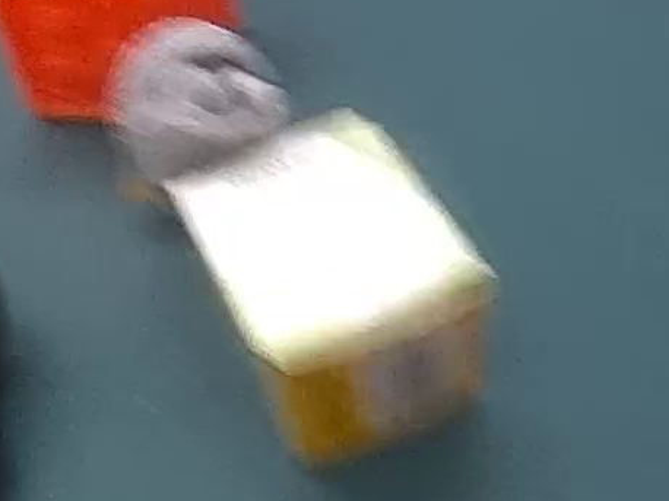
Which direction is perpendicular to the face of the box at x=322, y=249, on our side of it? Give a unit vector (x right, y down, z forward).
[-0.10, -0.61, -0.78]
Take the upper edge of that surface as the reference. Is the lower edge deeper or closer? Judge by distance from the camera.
Closer
